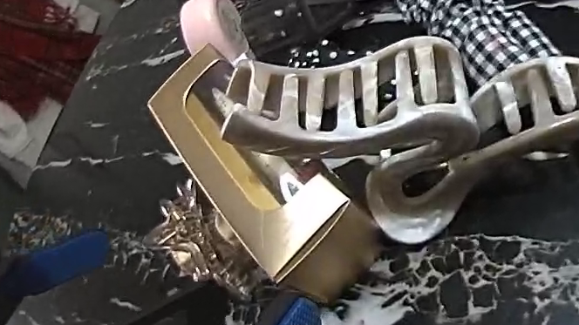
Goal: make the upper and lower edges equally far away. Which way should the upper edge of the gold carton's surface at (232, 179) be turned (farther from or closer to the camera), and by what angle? turn it closer to the camera by 26 degrees
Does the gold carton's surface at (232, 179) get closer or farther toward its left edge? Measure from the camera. farther
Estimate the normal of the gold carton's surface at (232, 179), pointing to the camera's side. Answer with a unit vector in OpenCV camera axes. x=-0.42, y=-0.41, z=-0.81
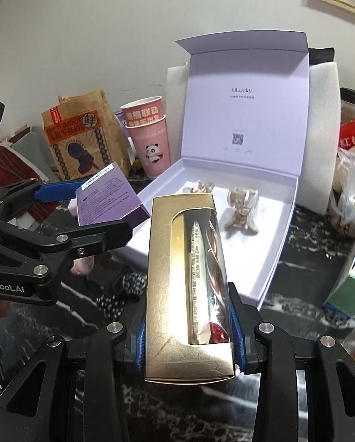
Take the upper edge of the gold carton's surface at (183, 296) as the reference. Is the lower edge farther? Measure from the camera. no
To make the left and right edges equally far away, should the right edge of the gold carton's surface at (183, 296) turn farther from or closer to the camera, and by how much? turn it farther from the camera by 6 degrees
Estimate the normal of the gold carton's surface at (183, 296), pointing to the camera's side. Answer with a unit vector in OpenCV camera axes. x=-0.11, y=-0.63, z=-0.77
